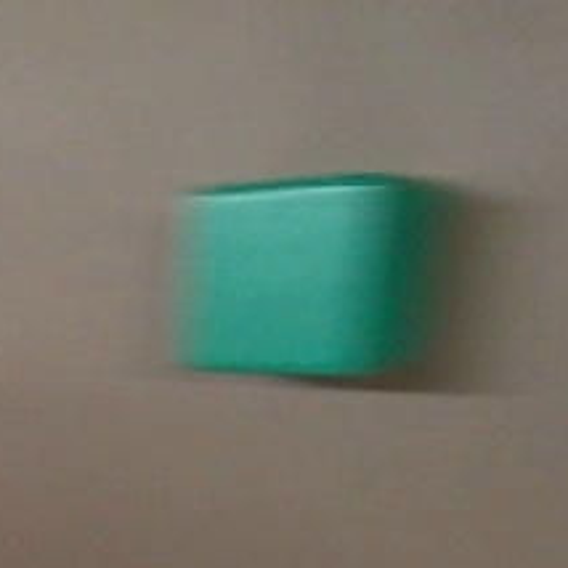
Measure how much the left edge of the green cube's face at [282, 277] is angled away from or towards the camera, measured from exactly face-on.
Away from the camera by 19°

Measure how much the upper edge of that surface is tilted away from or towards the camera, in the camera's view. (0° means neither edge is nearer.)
Towards the camera by 1°

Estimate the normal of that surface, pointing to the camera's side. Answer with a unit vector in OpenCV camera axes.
[-0.32, 0.02, -0.95]

